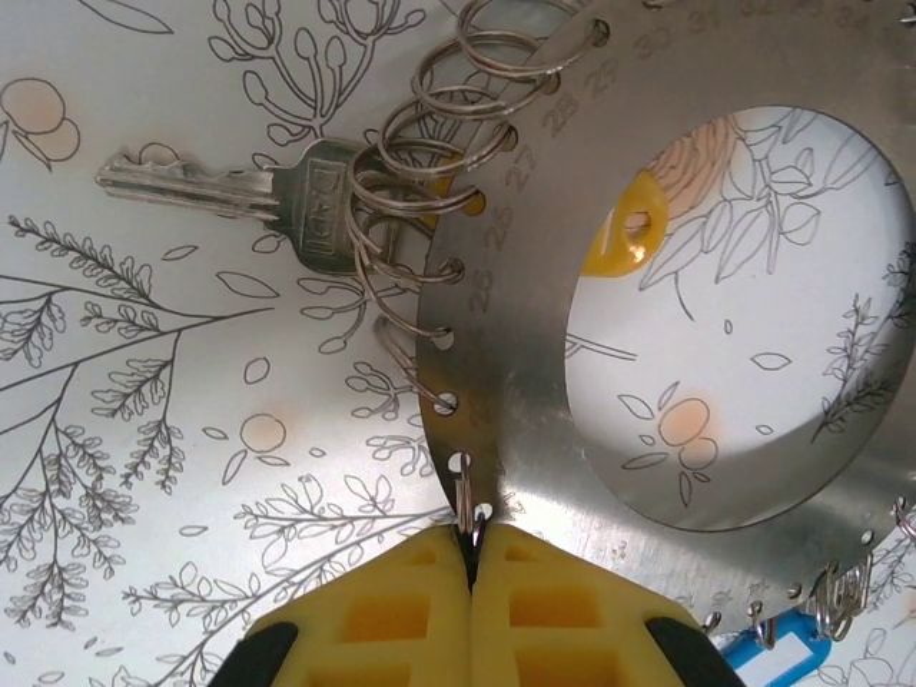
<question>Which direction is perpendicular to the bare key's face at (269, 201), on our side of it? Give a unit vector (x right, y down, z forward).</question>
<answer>[0.13, 0.30, -0.95]</answer>
